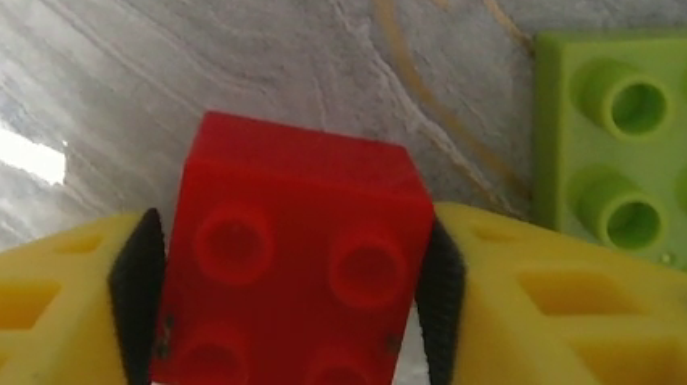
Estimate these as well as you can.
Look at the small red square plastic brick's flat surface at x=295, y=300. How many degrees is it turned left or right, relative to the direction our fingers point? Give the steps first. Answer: Normal (right, down, forward): [0.07, 0.41, -0.91]
Fingers: [-0.08, -0.67, 0.74]
Result: 1 degree left
